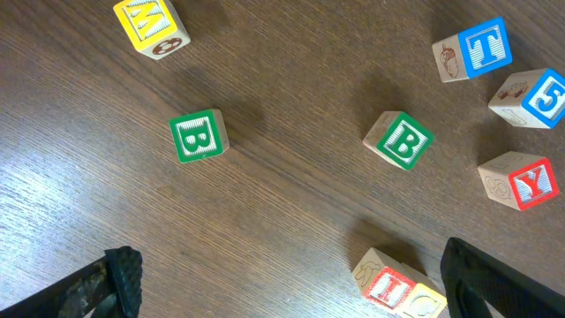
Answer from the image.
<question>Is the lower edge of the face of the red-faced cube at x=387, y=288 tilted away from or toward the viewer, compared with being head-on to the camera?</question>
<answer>Away.</answer>
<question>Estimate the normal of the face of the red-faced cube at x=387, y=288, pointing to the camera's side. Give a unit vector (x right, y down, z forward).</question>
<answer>[0.01, 0.17, -0.98]</answer>
